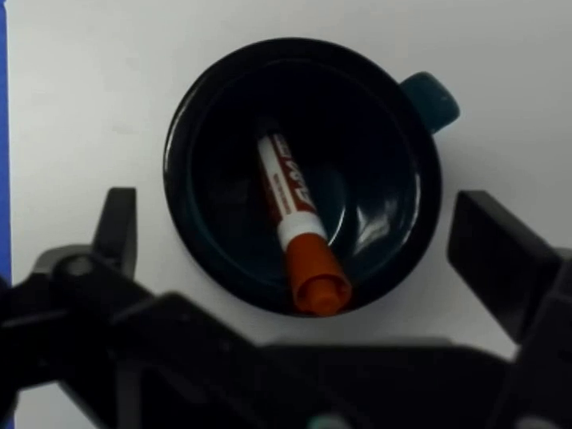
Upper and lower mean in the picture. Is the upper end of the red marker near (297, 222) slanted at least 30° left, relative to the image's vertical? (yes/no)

No

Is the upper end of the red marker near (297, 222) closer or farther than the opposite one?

Farther

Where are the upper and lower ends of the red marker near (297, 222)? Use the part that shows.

(269, 134) and (328, 316)

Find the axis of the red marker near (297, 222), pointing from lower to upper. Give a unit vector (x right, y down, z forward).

[-0.17, -0.61, 0.78]

